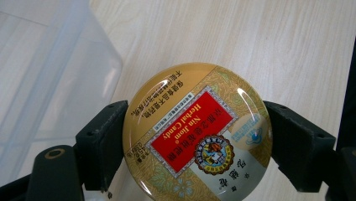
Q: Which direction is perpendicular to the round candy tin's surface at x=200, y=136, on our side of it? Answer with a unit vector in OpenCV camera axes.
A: x=-0.01, y=-0.10, z=-1.00
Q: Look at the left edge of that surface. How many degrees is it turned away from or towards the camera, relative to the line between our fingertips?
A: 0 degrees
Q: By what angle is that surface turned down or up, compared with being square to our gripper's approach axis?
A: up by 23 degrees
